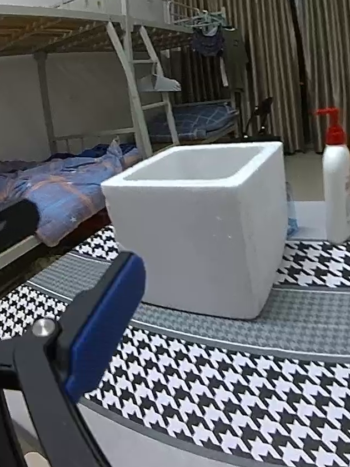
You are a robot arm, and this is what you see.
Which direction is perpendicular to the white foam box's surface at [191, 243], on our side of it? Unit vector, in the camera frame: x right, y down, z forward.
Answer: (-0.48, 0.45, -0.75)
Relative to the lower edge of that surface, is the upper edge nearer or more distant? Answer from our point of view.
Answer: nearer
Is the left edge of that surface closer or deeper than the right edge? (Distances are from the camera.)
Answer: deeper
